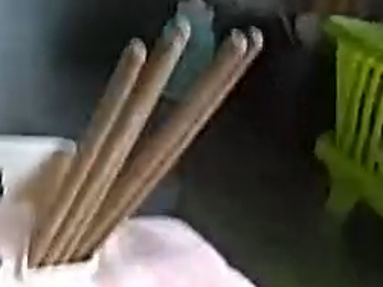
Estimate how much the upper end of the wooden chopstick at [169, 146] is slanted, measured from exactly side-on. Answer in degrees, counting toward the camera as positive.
35
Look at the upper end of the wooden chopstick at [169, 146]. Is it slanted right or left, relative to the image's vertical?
right
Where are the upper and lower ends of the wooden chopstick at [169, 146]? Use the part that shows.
[253, 32] and [79, 257]
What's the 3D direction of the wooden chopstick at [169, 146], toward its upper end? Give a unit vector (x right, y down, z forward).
[0.54, -0.64, -0.55]
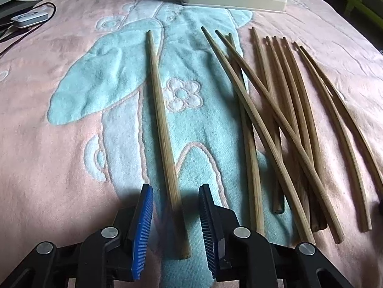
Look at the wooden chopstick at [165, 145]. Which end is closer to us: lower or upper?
lower
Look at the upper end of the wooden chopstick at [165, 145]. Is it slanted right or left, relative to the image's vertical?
left
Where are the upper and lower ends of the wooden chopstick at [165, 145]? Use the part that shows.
[148, 30] and [185, 258]
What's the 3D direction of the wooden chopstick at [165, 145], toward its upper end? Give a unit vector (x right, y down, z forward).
[-0.20, -0.83, 0.53]
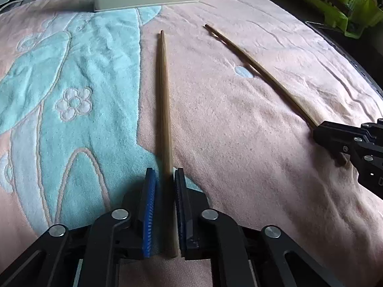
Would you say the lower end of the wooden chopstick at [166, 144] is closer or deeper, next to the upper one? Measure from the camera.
closer
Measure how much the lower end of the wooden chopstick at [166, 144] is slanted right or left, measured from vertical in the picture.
3° right
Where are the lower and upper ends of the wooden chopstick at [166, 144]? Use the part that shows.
[171, 257] and [161, 30]
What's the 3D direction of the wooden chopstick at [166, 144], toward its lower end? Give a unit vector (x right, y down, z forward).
[0.11, 0.86, -0.51]
